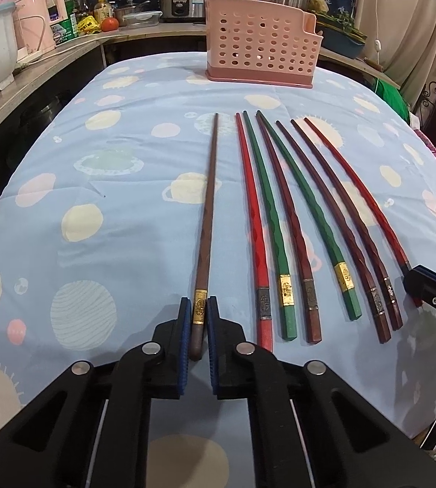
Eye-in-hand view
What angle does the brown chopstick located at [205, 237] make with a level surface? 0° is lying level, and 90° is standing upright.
0 degrees
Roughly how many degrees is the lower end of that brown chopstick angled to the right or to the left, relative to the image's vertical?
5 degrees to the left
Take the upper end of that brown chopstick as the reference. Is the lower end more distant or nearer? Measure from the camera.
Nearer
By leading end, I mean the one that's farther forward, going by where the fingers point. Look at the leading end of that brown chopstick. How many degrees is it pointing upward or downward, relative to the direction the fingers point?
45 degrees upward
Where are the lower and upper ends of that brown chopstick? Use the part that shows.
[194, 360] and [216, 113]
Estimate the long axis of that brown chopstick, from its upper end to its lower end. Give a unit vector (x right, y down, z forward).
(-0.05, 0.86, -0.50)
